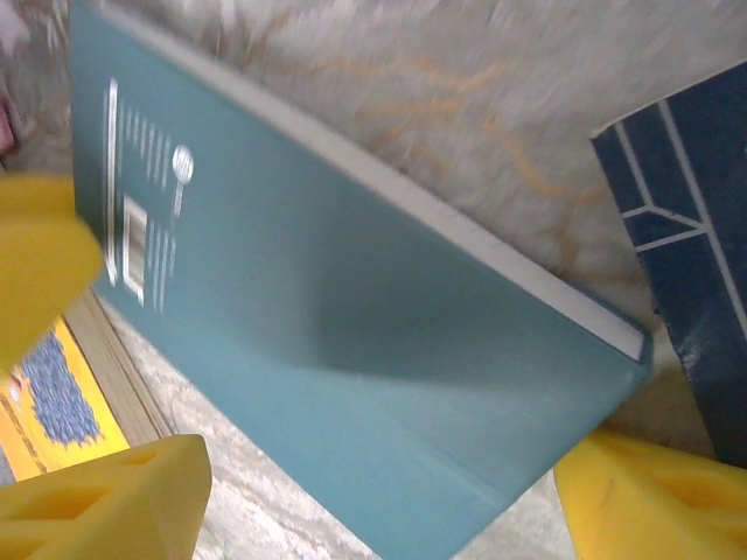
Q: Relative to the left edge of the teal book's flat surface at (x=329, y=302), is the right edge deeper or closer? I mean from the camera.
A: closer
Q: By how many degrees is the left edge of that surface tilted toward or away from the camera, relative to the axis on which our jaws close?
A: 31° away
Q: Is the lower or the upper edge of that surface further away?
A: lower
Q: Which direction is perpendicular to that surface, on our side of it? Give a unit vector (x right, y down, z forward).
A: x=-0.52, y=0.33, z=-0.79
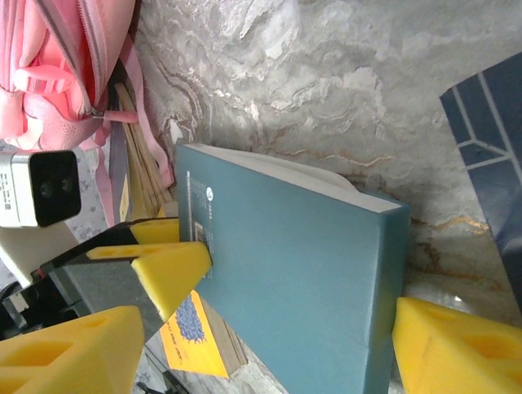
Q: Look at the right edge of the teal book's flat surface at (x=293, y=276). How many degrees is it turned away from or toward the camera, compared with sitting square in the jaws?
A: 56° toward
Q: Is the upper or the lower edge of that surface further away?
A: lower
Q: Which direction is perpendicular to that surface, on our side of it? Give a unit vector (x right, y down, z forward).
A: x=-0.83, y=0.16, z=-0.54
